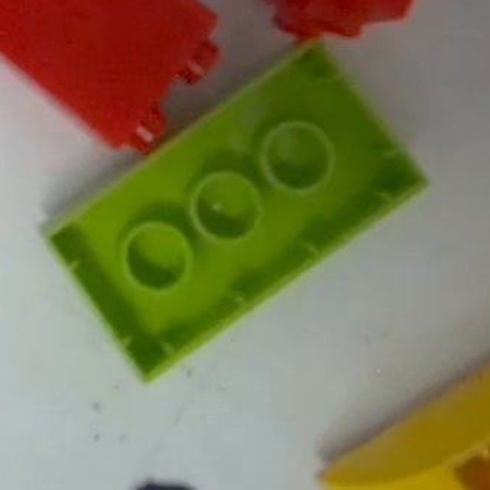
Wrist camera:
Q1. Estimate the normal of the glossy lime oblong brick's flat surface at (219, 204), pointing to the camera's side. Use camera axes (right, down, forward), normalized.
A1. [0.27, 0.07, -0.96]

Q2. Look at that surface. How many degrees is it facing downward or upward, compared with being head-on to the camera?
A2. downward by 3 deg

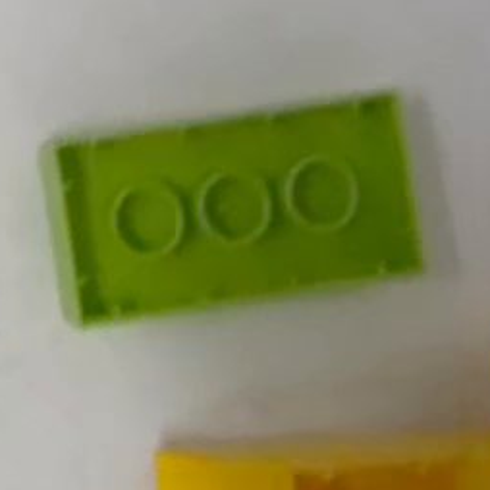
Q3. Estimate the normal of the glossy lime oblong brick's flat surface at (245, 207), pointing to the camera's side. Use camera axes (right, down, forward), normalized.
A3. [0.37, 0.04, -0.93]

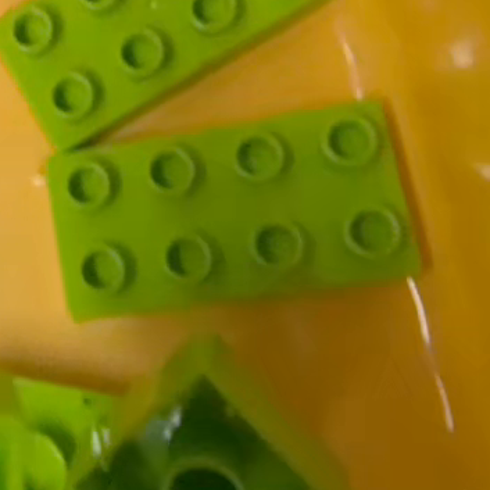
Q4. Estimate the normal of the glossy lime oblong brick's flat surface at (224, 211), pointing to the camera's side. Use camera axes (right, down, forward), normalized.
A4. [0.04, -0.07, -1.00]

